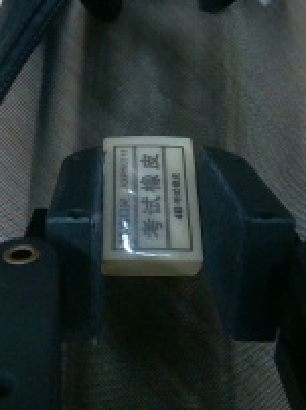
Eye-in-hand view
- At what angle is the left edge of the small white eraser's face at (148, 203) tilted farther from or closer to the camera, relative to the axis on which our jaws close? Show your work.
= Normal (right, down, forward): [0.08, -0.34, -0.94]
Line between the fingertips: [0.99, 0.00, 0.11]
Result: 1° farther
